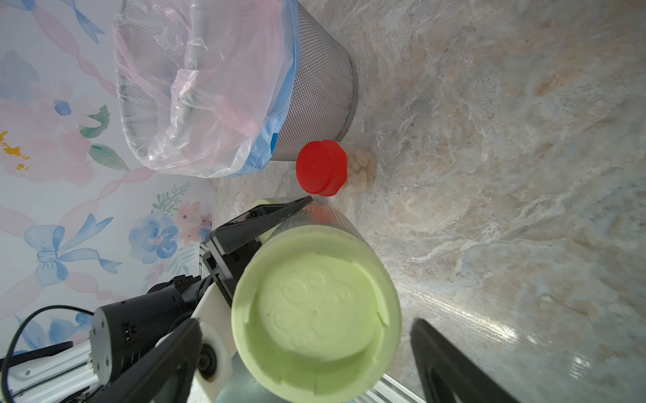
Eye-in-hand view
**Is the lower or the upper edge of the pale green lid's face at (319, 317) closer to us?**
upper

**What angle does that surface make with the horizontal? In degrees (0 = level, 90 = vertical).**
36°

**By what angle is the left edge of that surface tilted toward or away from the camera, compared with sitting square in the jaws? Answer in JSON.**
{"direction": "away", "degrees": 4}

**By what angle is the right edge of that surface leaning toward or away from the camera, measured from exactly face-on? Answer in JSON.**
{"direction": "toward", "degrees": 2}

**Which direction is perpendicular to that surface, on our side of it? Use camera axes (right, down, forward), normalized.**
[-0.01, 0.14, -0.99]

